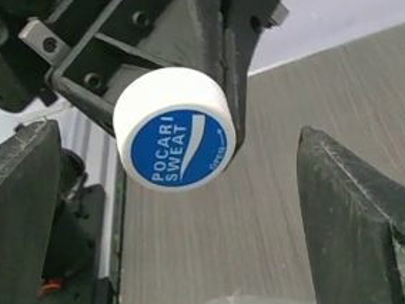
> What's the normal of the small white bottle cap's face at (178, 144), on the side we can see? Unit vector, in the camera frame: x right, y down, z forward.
x=0.19, y=0.60, z=-0.78
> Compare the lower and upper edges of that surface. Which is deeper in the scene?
the lower edge
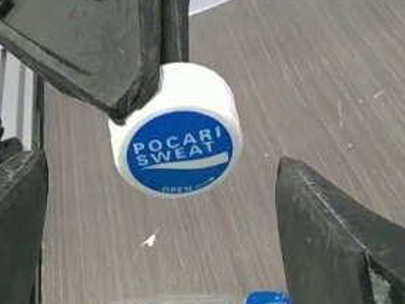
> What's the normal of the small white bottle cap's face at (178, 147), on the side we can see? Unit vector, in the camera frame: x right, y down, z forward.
x=0.12, y=0.66, z=-0.74
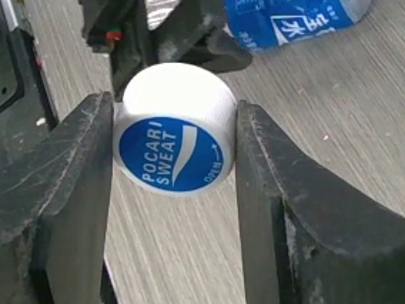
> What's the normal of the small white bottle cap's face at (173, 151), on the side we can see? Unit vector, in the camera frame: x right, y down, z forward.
x=-0.10, y=0.52, z=-0.85
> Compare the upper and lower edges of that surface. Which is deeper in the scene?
the lower edge
